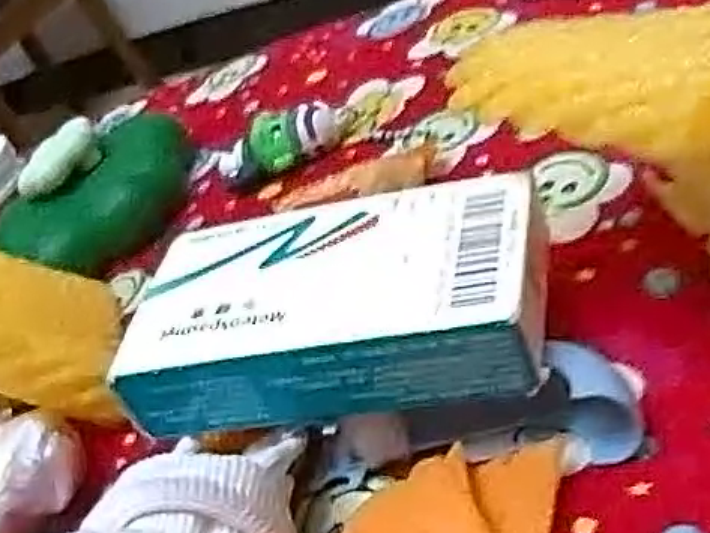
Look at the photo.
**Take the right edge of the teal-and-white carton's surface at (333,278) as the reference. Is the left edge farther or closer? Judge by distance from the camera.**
Farther.

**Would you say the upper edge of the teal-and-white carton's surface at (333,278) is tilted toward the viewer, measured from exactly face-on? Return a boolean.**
False

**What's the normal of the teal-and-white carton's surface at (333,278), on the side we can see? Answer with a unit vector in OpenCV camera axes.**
[-0.31, -0.77, -0.56]

